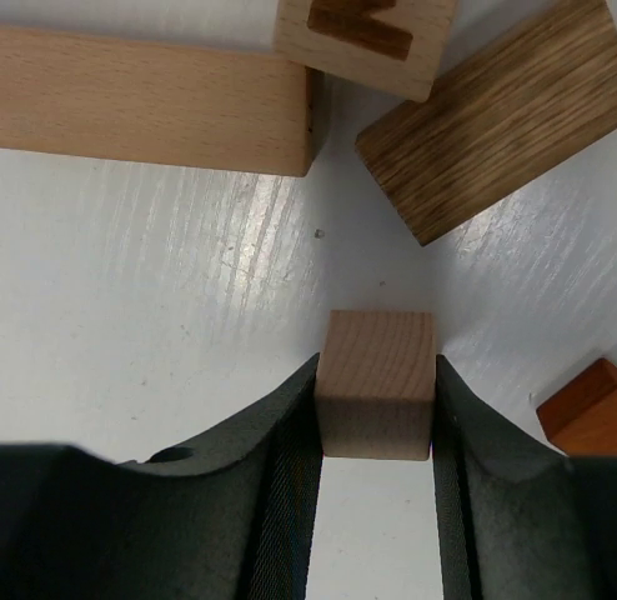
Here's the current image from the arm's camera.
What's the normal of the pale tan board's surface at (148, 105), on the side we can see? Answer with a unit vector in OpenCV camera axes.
(-0.14, 0.51, -0.85)
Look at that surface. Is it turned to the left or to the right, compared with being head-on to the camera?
To the left
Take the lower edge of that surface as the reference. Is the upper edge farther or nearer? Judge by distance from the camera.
Nearer
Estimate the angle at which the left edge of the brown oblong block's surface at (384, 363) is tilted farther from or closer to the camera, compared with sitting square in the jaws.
0 deg
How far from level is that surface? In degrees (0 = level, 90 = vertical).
78 deg
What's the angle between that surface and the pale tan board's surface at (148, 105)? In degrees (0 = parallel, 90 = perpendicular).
80 deg
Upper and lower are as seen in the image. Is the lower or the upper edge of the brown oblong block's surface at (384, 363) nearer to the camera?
The lower edge
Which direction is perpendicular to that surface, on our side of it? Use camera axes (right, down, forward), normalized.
(-0.11, -0.75, -0.65)
